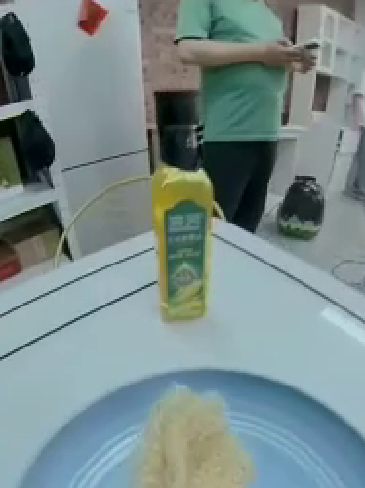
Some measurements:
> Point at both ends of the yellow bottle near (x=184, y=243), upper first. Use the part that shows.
(x=181, y=163) and (x=185, y=318)
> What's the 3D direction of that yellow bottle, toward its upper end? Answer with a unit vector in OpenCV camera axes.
x=-0.02, y=-0.90, z=-0.45
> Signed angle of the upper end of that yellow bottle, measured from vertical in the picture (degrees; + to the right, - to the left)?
-1
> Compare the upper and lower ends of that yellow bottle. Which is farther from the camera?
Lower.
